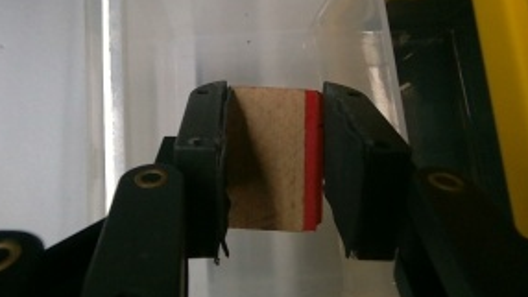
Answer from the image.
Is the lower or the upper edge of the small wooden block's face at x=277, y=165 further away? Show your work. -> Normal (right, down, forward): [-0.03, 0.15, -0.99]
Result: The lower edge
